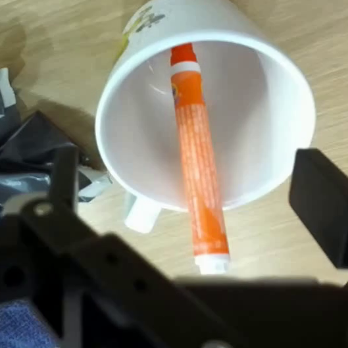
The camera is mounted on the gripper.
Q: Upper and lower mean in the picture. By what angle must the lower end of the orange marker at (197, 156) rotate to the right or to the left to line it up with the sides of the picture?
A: turn it to the left by 9 deg
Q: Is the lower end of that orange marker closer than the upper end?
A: yes
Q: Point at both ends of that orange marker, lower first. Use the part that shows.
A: (216, 273) and (179, 44)
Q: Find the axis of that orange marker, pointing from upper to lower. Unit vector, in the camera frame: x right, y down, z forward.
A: x=0.12, y=0.96, z=-0.24
